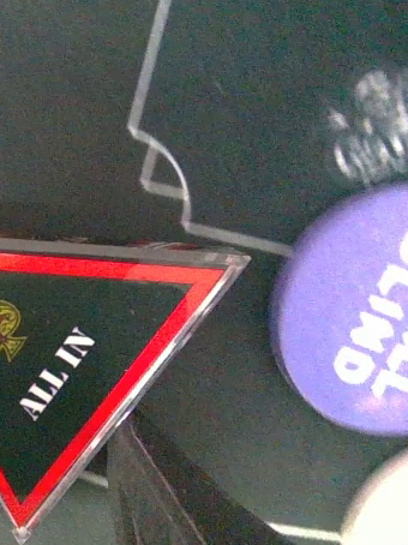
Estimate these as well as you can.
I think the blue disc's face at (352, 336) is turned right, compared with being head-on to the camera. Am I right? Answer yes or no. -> yes
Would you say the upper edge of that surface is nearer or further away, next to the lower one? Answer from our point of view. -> nearer
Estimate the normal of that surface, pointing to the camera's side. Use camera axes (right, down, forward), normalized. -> x=0.32, y=0.23, z=-0.92
